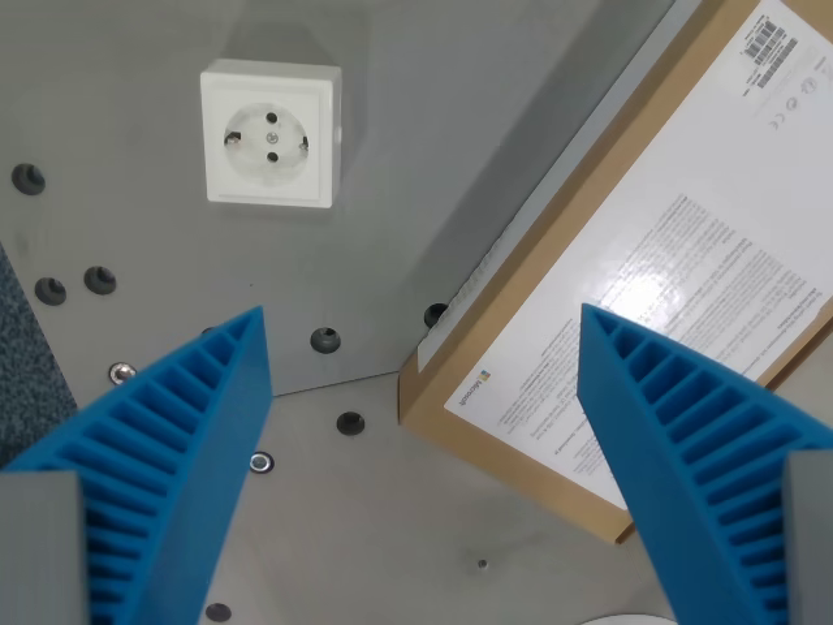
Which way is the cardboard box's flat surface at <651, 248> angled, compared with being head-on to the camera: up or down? down
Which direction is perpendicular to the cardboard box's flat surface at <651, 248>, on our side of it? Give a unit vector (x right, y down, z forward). x=0.00, y=0.40, z=-0.91
